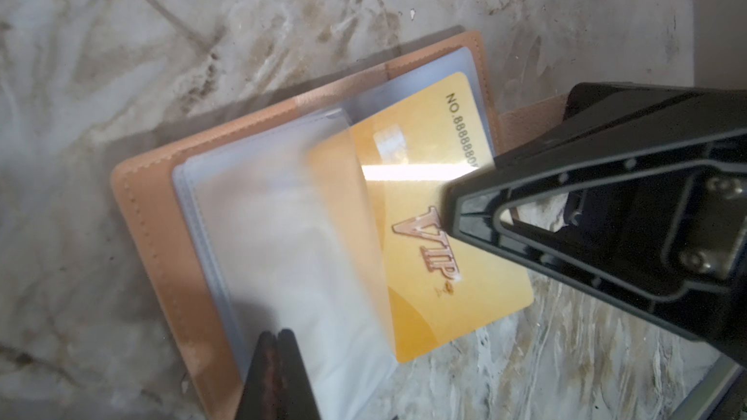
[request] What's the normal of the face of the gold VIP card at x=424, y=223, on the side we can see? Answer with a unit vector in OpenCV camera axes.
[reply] [0.33, 0.23, -0.91]
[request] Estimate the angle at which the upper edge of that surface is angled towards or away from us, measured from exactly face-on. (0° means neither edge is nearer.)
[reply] towards us by 17 degrees
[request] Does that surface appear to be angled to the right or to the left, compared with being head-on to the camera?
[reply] to the right
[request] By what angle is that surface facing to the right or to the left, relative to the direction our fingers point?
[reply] to the right by 3 degrees
